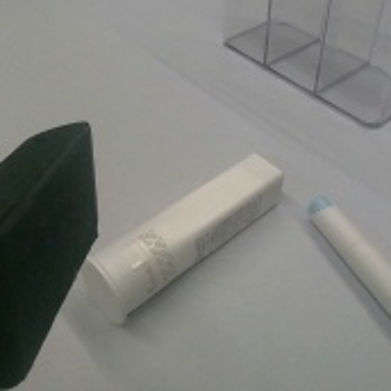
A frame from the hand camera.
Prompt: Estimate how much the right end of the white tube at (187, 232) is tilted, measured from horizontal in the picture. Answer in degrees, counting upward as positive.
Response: 35

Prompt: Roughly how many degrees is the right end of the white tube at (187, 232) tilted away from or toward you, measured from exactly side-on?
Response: 30 degrees away from me

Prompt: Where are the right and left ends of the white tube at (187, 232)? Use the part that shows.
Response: (277, 167) and (89, 301)

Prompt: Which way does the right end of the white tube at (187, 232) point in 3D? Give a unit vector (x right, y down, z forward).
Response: (0.72, -0.47, 0.52)

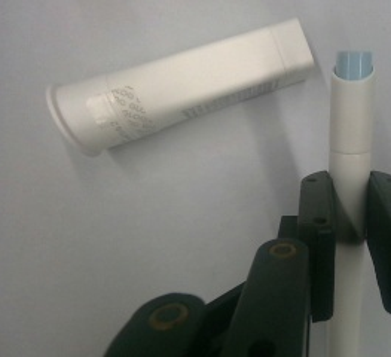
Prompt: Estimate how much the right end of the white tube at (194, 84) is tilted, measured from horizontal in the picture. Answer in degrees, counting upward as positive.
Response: 20

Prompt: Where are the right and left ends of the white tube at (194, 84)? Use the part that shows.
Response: (307, 42) and (62, 132)

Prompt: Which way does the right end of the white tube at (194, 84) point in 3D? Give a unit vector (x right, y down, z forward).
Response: (0.90, -0.41, -0.13)

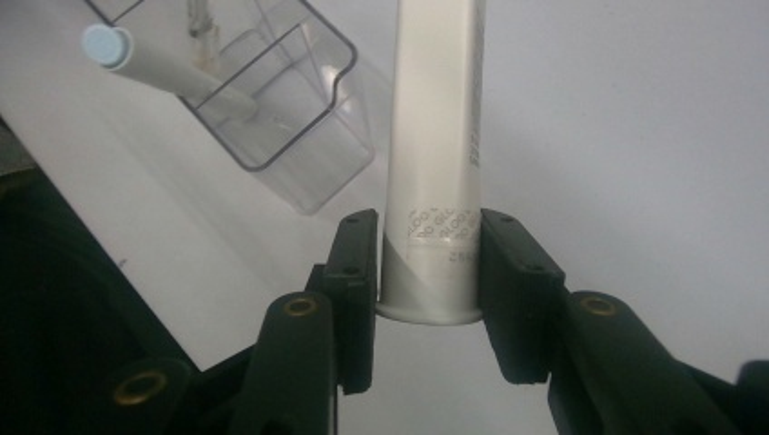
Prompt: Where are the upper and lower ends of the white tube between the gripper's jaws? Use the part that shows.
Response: (444, 0) and (427, 323)

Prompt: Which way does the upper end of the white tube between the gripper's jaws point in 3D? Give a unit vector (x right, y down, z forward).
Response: (0.06, -1.00, 0.04)

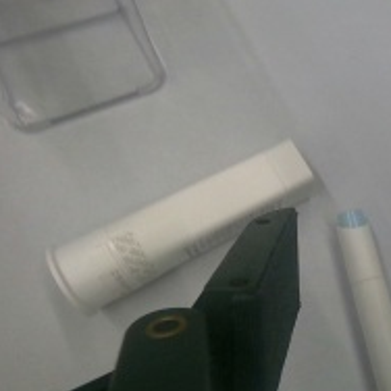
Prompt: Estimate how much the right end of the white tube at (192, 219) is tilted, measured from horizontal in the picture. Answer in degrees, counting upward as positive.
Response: 27

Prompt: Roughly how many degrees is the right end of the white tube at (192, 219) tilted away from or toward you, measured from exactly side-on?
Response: 2 degrees away from me

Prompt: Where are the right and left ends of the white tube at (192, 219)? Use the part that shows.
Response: (306, 162) and (59, 287)

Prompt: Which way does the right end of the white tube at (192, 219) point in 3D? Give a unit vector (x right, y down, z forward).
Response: (0.88, -0.46, 0.07)

